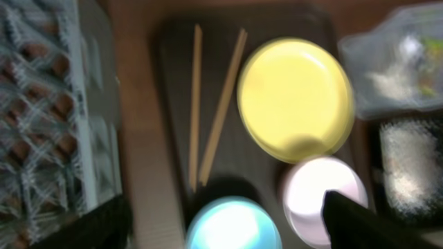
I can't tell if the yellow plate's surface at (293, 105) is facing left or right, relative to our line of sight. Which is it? Right
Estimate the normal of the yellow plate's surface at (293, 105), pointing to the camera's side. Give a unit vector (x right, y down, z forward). [0.16, -0.05, -0.99]
